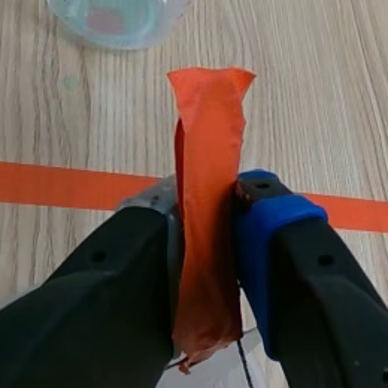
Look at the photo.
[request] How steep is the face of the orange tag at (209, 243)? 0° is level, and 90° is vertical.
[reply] 35°.
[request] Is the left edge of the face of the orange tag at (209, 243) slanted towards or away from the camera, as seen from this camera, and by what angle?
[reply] Towards the camera by 43°.
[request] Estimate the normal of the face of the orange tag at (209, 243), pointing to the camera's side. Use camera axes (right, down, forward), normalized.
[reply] [0.66, 0.06, -0.75]
